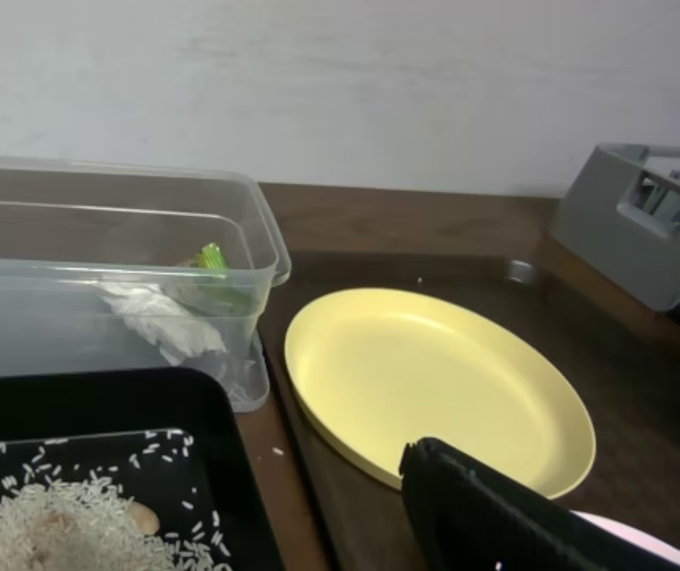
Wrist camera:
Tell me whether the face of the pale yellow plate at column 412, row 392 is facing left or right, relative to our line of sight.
Right
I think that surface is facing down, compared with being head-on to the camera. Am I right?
No
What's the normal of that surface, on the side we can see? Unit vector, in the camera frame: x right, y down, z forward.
[0.26, -0.80, -0.54]
